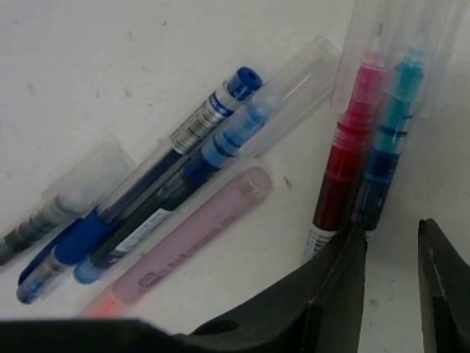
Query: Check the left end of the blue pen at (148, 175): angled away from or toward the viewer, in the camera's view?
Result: away
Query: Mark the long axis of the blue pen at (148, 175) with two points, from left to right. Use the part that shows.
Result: (20, 300) and (254, 71)
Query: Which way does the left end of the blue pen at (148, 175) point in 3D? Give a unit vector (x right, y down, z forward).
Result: (-0.60, 0.56, 0.57)
